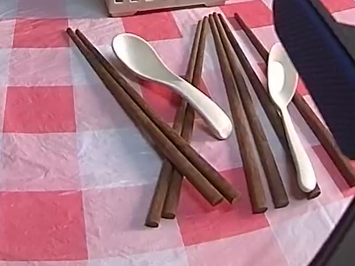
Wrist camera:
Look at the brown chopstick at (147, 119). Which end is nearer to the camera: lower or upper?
The lower end
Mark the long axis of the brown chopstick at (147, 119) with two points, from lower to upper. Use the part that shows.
(230, 204) and (68, 27)
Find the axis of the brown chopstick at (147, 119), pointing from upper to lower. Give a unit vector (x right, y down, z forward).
(0.56, 0.60, -0.57)
